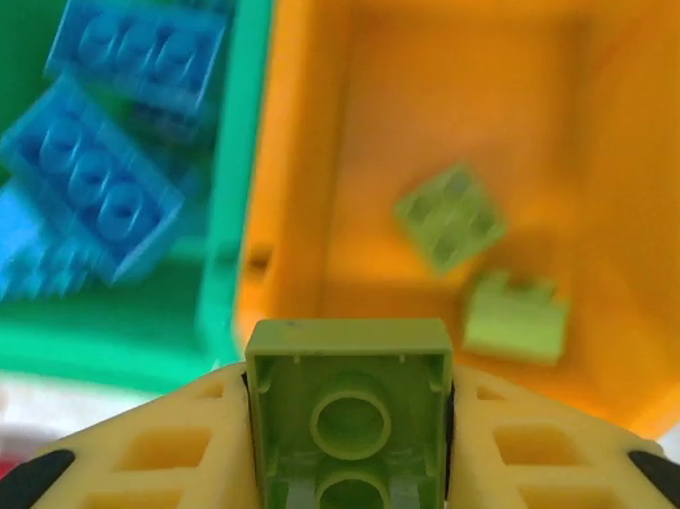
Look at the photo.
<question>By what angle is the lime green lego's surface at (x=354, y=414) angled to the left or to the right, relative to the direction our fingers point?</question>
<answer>1° to the left</answer>
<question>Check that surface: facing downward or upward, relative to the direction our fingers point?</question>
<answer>upward</answer>
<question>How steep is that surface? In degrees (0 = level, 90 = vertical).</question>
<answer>16°</answer>
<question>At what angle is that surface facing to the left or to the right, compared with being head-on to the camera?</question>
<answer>0°</answer>
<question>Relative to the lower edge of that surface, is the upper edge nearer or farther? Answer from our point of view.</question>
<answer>nearer</answer>
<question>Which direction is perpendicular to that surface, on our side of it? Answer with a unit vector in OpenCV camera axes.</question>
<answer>[-0.03, 0.28, -0.96]</answer>
